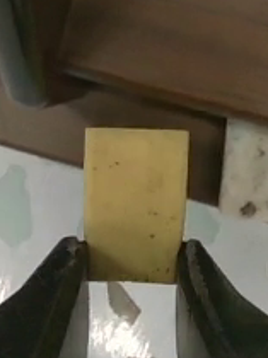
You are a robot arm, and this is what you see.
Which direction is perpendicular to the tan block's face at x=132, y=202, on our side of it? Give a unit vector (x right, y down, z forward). (-0.01, 0.00, -1.00)
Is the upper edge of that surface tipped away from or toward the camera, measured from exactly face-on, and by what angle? toward the camera by 2 degrees
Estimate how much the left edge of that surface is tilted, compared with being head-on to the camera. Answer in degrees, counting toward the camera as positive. 0
